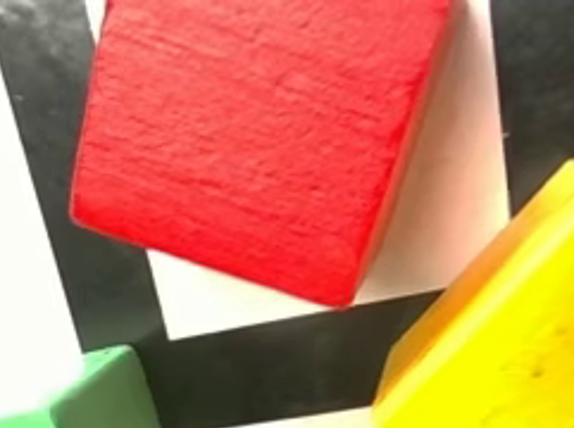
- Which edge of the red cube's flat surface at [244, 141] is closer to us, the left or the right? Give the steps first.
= Normal (right, down, forward): x=-0.18, y=0.11, z=-0.98
Result: The right edge.
